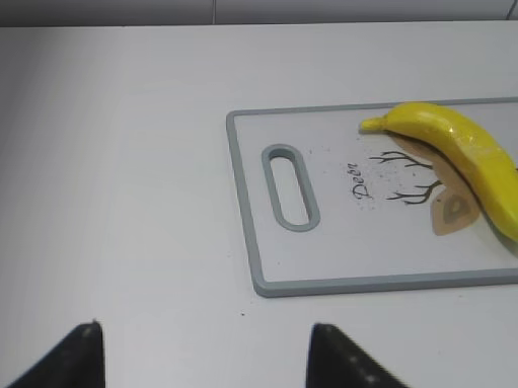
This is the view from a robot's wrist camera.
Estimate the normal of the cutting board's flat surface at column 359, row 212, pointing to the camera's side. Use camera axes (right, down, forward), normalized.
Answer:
[0.08, -0.68, -0.73]
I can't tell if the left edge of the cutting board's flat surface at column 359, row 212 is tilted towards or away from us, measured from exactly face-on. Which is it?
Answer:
Towards
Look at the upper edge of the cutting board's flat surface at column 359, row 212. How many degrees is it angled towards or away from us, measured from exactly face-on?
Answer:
42 degrees away
